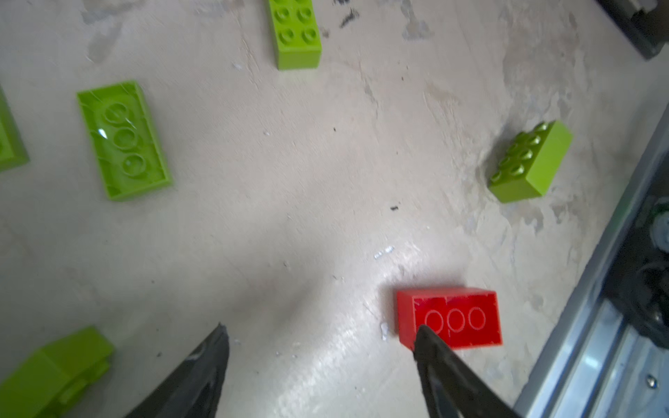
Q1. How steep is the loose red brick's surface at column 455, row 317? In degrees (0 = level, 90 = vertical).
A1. 2 degrees.

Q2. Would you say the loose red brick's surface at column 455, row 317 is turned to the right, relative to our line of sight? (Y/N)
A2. Y

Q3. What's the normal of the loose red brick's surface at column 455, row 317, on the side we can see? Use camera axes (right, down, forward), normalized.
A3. (0.23, -0.18, -0.96)

